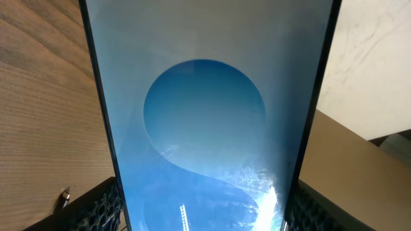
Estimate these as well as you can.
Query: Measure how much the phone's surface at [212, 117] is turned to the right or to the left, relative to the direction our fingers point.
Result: 5 deg left
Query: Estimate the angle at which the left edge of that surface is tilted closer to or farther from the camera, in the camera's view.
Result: 4 deg farther
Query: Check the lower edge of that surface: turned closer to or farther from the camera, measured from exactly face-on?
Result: farther
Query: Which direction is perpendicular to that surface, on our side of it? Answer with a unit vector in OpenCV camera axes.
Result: [-0.09, 0.36, -0.93]
